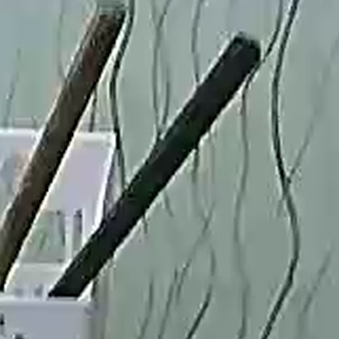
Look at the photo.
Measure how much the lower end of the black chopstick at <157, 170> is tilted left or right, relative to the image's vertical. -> 37 degrees left.
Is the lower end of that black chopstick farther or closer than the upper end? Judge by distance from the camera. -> Farther.
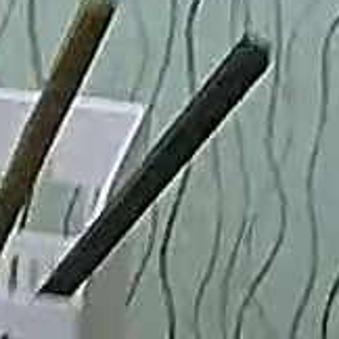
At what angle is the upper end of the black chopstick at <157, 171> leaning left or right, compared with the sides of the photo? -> 40 degrees right.
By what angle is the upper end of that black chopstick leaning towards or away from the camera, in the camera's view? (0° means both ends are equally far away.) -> 43 degrees towards.
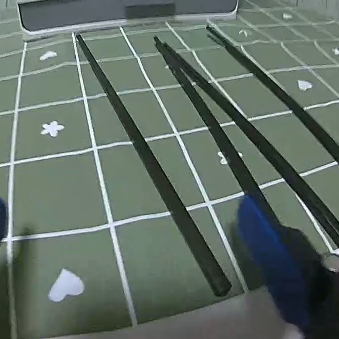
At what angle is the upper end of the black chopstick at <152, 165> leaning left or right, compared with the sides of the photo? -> 30 degrees left.
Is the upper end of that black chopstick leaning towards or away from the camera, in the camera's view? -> Away.
